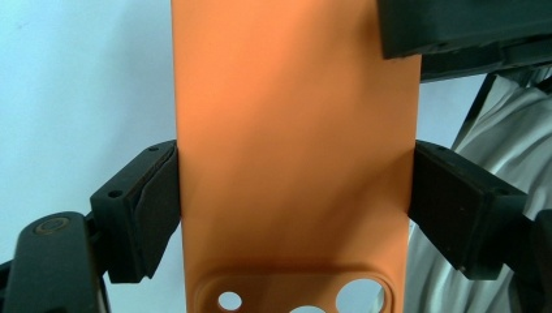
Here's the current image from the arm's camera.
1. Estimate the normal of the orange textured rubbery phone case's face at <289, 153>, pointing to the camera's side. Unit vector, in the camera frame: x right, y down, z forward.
x=0.03, y=0.14, z=-0.99
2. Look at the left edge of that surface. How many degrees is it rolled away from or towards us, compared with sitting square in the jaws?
towards by 2 deg
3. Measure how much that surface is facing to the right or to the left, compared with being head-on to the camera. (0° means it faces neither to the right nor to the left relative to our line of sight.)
right by 5 deg
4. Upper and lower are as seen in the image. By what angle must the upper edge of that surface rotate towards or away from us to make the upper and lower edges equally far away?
turn it away from us by 7 deg
